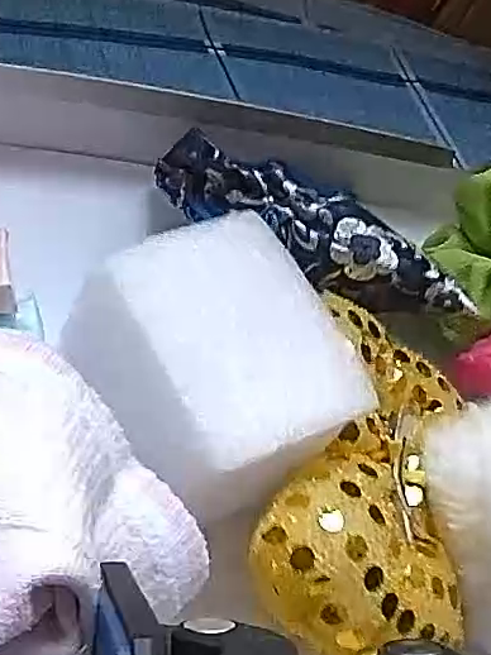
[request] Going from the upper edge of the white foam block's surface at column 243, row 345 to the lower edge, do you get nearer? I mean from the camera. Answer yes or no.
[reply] Yes.
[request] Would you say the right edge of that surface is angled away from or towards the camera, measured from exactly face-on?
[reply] Away.
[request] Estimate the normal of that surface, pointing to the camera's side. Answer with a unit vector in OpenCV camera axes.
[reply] [0.39, -0.53, -0.76]
